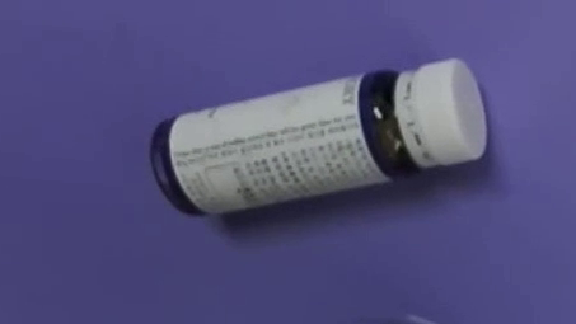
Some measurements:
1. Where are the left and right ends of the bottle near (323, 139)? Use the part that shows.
(154, 177) and (483, 103)
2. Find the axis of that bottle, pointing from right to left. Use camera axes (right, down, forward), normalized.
x=-0.86, y=0.23, z=0.46
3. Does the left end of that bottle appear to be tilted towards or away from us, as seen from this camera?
away
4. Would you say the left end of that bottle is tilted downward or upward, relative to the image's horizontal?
down
